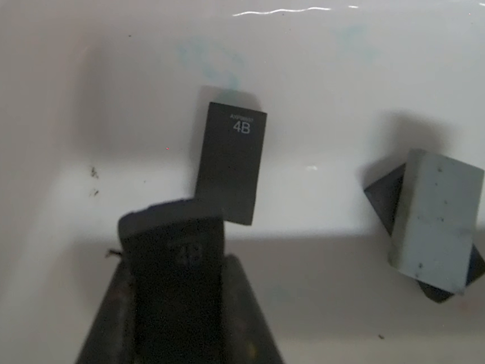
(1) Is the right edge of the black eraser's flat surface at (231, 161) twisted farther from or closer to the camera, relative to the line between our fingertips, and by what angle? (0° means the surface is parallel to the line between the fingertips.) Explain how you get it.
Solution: Normal (right, down, forward): x=0.15, y=0.15, z=-0.98
Line between the fingertips: x=0.98, y=-0.03, z=0.17
Result: Closer to the camera by 1°.
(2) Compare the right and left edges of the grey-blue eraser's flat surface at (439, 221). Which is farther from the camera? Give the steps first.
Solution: Normal (right, down, forward): x=0.13, y=0.10, z=-0.99
Result: The right edge.
